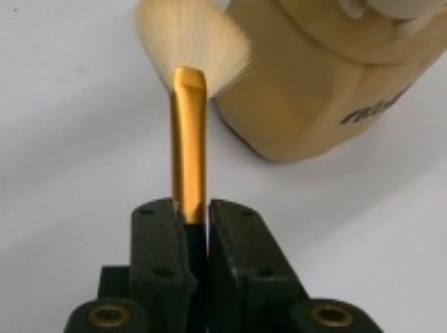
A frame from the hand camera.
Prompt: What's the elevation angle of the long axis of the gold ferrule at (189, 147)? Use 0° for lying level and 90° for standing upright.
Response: 15°

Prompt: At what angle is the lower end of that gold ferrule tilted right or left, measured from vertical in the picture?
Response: Right by 2°

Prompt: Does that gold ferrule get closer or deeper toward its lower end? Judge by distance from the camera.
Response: Closer

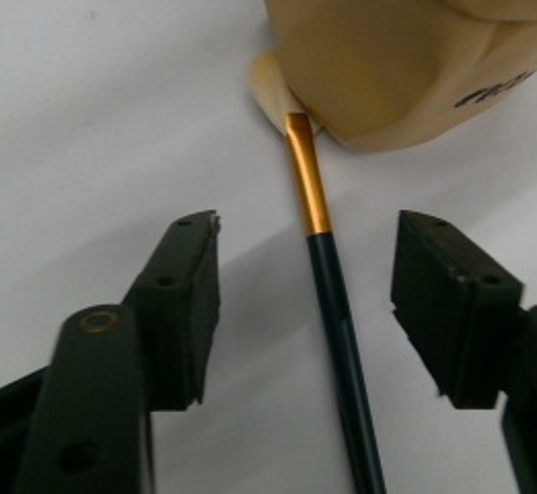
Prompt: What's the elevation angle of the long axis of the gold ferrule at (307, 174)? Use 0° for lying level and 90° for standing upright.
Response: 2°

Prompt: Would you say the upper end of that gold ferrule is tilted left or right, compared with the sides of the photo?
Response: Left

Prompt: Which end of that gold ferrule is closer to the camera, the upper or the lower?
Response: The lower end

